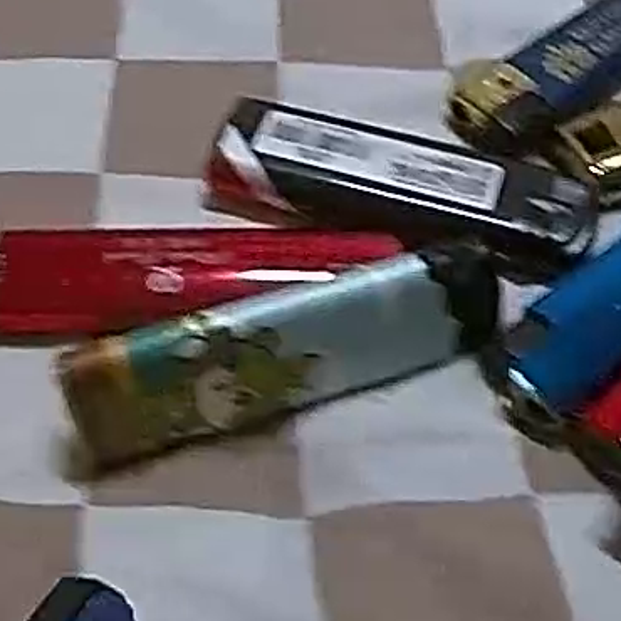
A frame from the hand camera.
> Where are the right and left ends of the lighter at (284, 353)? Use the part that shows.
(498, 284) and (72, 422)
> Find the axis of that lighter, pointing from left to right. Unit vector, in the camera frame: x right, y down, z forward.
(0.94, -0.29, 0.19)
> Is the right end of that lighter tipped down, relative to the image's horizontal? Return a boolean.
False
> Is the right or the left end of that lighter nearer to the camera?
Left.
